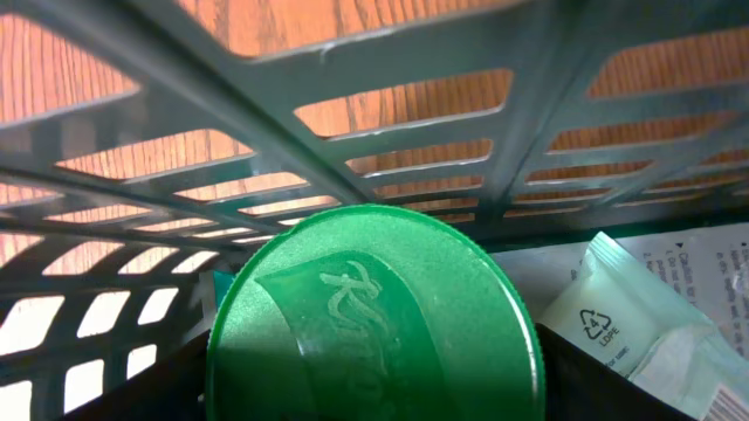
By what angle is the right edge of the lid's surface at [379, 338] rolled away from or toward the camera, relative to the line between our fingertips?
toward by 7°
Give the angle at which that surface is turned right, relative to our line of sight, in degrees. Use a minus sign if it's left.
-6
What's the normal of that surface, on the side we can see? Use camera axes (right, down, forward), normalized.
(-0.12, -0.12, -0.99)
